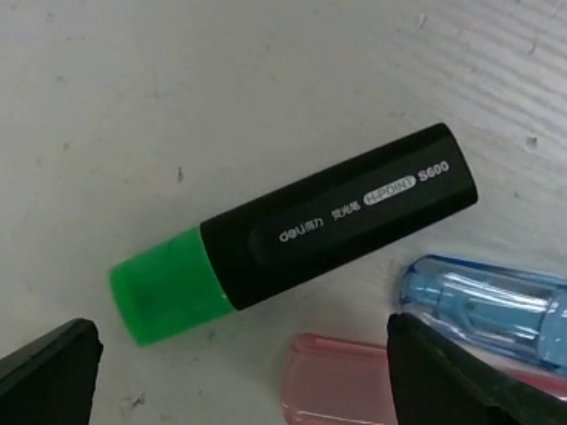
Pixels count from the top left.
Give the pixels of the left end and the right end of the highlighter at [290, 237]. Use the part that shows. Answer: [120, 313] and [464, 159]
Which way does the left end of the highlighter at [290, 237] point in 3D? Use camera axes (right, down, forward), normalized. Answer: (-0.91, 0.41, 0.03)
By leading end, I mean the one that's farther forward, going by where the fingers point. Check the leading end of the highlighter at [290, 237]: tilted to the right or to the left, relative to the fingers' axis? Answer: Right
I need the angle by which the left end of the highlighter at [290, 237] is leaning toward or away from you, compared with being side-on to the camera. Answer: 2° away
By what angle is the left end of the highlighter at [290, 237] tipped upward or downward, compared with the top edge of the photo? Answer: 24° down
